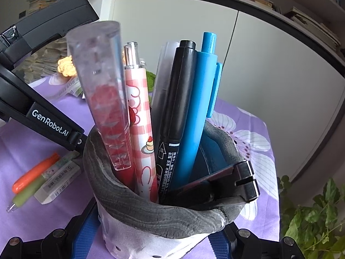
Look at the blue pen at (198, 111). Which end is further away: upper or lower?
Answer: the lower end
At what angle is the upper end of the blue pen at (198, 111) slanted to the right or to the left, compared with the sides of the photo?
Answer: to the right by 13 degrees
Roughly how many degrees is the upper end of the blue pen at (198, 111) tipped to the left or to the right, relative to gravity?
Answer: to the left by 6 degrees
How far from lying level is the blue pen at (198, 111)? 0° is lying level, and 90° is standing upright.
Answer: 77 degrees
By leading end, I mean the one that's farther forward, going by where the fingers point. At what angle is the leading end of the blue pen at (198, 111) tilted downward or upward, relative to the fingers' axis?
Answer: downward by 75 degrees
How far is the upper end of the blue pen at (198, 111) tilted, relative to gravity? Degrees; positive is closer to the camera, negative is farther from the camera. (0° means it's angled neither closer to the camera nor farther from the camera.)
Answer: -11
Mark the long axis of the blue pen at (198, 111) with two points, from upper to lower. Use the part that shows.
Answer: (212, 33) and (177, 190)
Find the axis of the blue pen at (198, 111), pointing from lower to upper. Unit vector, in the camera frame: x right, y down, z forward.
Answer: [0.18, -0.92, -0.34]
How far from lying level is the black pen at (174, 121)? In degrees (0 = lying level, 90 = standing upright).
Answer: 73 degrees
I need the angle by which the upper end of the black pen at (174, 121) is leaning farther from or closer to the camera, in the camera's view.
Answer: closer to the camera by 17 degrees
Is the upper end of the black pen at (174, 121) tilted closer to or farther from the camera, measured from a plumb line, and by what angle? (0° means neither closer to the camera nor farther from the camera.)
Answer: farther from the camera by 16 degrees
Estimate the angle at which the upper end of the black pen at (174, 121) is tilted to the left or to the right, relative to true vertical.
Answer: to the left by 6 degrees
